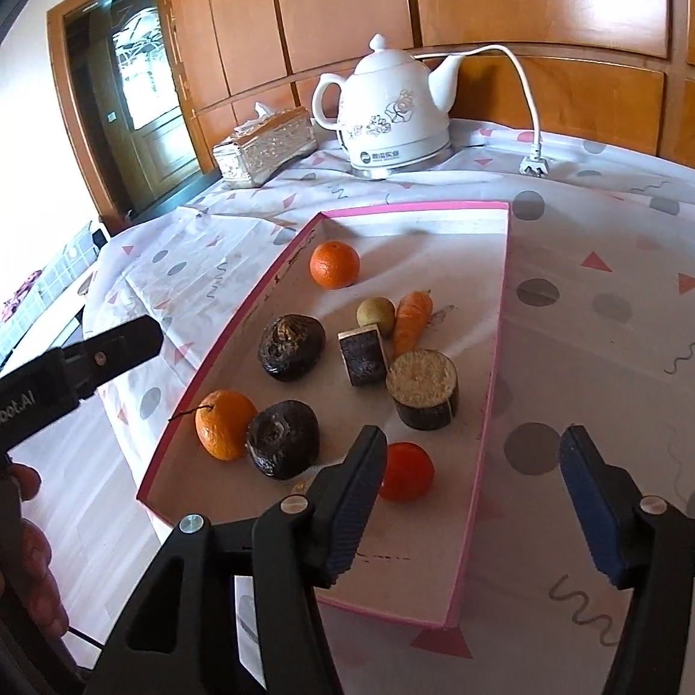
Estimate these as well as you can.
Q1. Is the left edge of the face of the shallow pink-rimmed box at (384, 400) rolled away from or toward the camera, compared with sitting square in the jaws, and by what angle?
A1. away by 5 degrees

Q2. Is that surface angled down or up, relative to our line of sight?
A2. up

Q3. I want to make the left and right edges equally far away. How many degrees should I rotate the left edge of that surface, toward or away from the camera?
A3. turn it toward the camera by 18 degrees

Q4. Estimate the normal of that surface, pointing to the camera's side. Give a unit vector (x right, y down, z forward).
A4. x=-0.32, y=-0.66, z=-0.68

